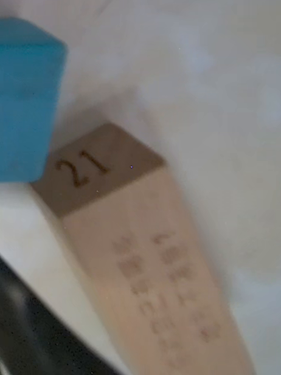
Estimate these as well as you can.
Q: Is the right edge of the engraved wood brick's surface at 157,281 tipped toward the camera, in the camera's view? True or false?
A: False.
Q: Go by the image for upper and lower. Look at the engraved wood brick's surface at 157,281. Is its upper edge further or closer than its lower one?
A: Closer.
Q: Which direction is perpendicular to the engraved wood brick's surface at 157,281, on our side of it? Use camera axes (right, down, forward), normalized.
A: x=0.56, y=0.60, z=-0.57
